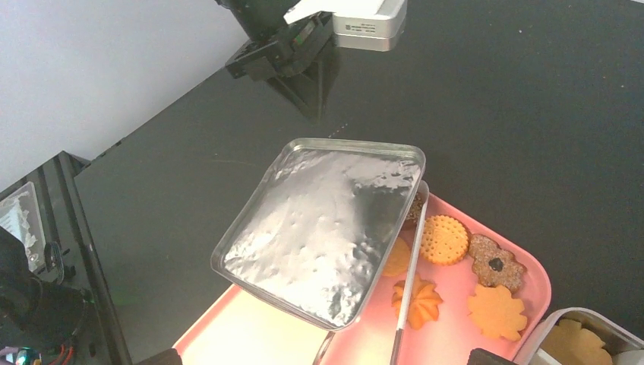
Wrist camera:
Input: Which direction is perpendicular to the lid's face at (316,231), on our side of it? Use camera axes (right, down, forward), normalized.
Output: (-0.42, -0.58, -0.70)
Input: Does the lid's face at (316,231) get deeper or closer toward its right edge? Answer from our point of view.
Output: closer
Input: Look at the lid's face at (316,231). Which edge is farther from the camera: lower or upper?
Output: the upper edge
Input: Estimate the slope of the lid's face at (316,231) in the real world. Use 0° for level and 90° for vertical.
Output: 13°
